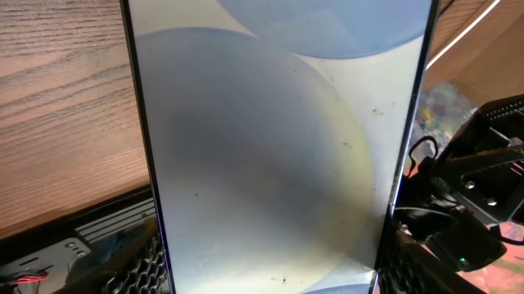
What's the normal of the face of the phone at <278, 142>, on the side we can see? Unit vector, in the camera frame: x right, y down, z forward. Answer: x=0.02, y=0.35, z=-0.94
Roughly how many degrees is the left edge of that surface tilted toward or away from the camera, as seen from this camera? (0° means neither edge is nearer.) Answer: 5° toward the camera
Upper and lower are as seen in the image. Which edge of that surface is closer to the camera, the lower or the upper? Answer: The upper edge
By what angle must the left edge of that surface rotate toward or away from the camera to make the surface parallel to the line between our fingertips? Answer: Turn it 1° away from the camera
